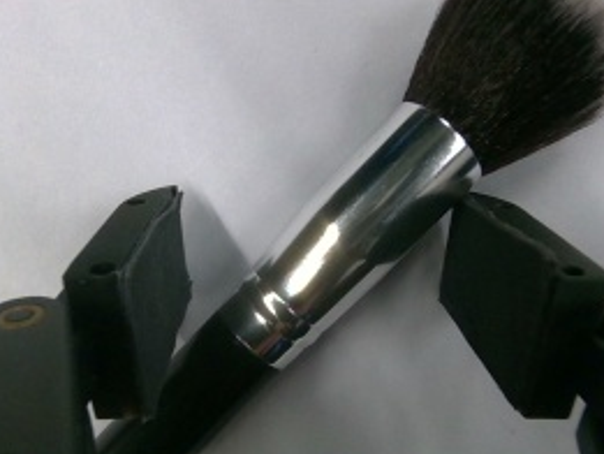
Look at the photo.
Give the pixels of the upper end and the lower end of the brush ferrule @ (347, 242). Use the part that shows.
(454, 130) and (247, 347)

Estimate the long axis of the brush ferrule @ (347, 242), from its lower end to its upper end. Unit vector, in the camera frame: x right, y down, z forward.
[0.69, -0.73, -0.02]

